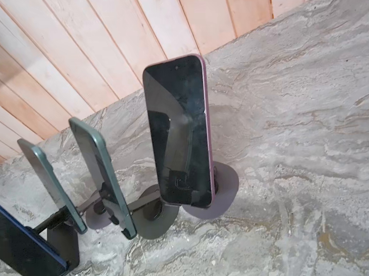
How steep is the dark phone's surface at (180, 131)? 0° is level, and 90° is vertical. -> 47 deg.
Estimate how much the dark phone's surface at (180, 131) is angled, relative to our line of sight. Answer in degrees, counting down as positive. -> 10
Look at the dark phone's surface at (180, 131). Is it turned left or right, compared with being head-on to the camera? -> Left.
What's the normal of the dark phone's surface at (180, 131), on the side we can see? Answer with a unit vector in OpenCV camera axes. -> [-0.45, 0.18, -0.87]
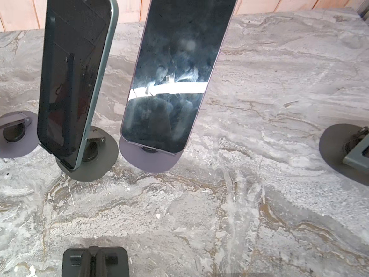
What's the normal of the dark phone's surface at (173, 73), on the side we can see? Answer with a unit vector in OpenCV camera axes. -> [0.11, 0.12, -0.99]
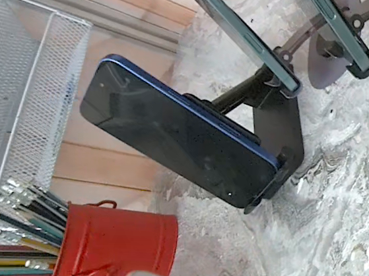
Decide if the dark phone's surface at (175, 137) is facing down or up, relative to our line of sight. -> Down.
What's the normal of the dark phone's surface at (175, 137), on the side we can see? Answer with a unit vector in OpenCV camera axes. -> [-0.43, 0.62, -0.65]
